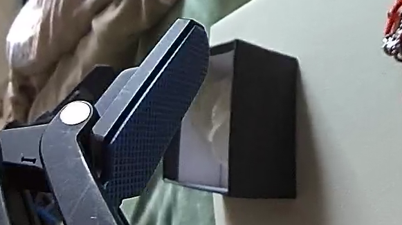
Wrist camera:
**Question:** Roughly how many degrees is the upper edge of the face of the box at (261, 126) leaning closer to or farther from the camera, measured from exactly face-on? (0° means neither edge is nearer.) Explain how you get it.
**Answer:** Normal (right, down, forward): [0.51, -0.05, -0.86]
Result: 4 degrees farther.

